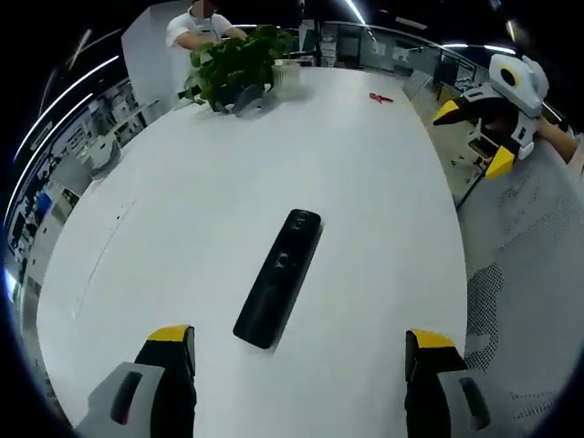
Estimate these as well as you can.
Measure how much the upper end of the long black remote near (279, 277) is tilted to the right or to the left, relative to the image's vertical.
to the right by 24 degrees
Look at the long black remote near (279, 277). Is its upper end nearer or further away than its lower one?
further away
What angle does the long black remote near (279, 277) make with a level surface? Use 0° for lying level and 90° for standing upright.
0 degrees
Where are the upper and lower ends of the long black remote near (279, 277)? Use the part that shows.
(309, 210) and (249, 342)
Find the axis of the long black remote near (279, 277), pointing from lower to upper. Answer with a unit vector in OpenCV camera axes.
x=0.38, y=-0.75, z=0.54
